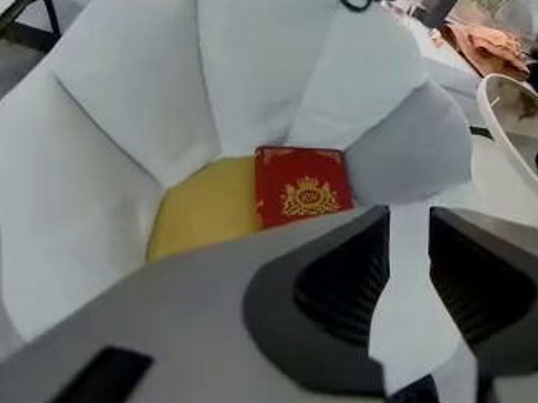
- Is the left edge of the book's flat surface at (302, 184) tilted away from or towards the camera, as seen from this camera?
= Towards
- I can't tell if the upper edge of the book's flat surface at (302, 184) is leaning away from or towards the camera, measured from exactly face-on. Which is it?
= Away
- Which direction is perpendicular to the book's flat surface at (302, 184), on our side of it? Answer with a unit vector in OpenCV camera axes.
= (0.15, -0.27, -0.95)
